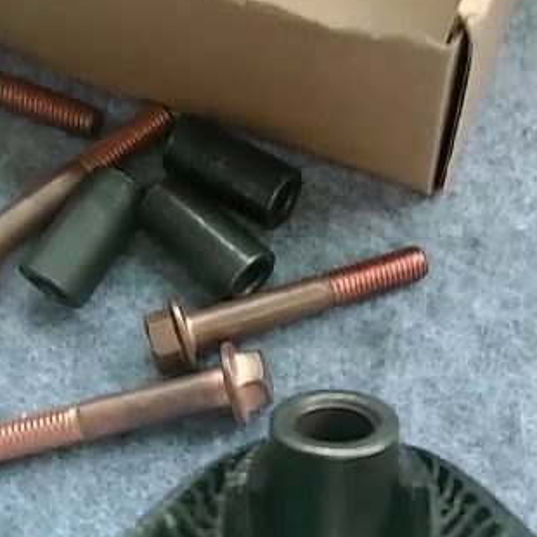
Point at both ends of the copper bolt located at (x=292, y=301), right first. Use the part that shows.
(x=427, y=259) and (x=150, y=346)
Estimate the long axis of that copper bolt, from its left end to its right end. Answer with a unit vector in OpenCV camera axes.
[0.94, -0.29, 0.18]
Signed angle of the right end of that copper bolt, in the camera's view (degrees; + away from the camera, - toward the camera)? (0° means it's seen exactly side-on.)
12
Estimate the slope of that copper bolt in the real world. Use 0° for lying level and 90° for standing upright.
7°.
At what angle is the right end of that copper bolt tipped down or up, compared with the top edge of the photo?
Up by 17°.
